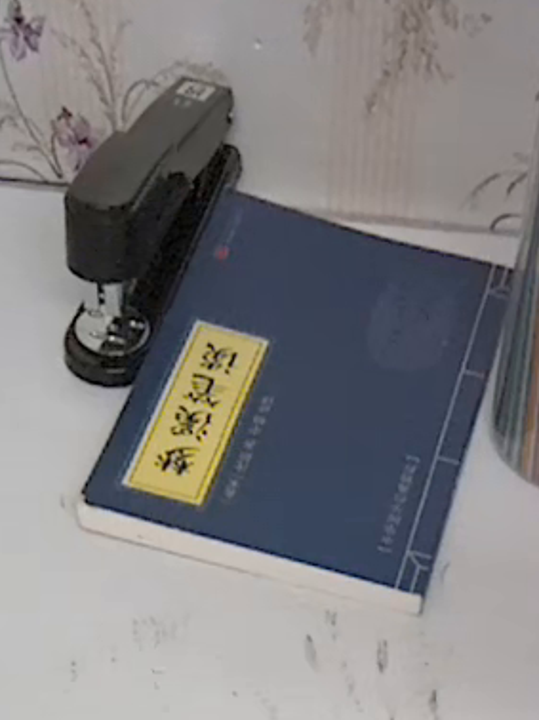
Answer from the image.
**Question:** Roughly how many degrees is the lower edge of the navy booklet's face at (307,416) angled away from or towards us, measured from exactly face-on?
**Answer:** towards us by 50°

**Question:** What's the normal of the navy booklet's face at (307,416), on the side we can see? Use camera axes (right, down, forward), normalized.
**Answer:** [0.03, -0.79, -0.61]

